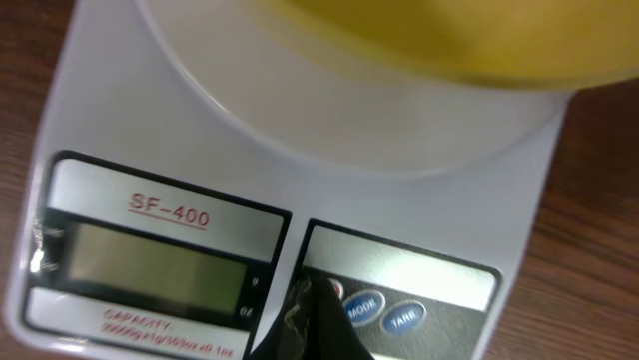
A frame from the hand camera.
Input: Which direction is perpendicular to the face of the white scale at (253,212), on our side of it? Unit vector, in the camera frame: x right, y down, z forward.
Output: (0.09, 0.14, -0.99)
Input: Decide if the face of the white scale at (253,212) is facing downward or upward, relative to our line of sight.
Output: down
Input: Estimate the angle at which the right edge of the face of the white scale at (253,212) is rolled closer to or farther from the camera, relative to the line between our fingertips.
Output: farther by 5 degrees
